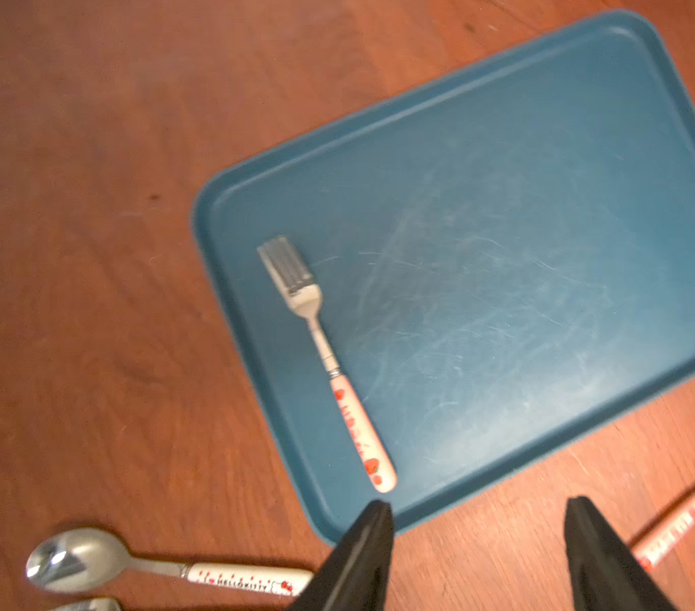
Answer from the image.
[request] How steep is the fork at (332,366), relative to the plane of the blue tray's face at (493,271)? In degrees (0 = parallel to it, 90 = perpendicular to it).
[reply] 3 degrees
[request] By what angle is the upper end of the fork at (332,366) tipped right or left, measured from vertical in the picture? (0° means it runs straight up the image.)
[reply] 24 degrees left
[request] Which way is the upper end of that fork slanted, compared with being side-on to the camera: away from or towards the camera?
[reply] away
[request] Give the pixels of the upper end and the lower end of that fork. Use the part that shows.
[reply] (275,237) and (388,491)
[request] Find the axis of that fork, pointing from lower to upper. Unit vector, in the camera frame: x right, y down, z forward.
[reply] x=-0.40, y=-0.88, z=0.25
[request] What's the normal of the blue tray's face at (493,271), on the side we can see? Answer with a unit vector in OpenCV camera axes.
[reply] x=-0.30, y=-0.09, z=-0.95
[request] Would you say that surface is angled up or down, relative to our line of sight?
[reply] up
